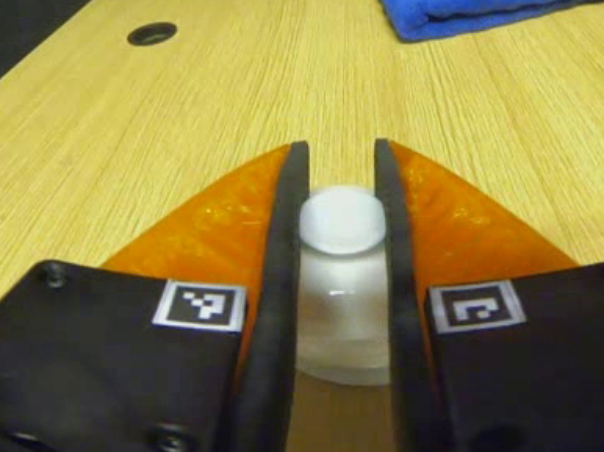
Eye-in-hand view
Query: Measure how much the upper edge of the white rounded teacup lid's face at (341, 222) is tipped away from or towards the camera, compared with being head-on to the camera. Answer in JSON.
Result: {"direction": "away", "degrees": 37}
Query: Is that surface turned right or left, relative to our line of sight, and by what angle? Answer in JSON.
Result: {"direction": "left", "degrees": 3}
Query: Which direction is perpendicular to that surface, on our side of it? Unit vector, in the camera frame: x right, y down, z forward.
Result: x=-0.08, y=-0.59, z=-0.80
